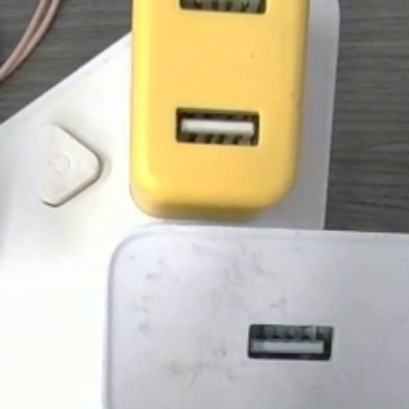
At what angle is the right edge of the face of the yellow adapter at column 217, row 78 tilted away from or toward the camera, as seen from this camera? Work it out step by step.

Normal (right, down, forward): [0.06, -0.05, -1.00]
Result: 5° away from the camera

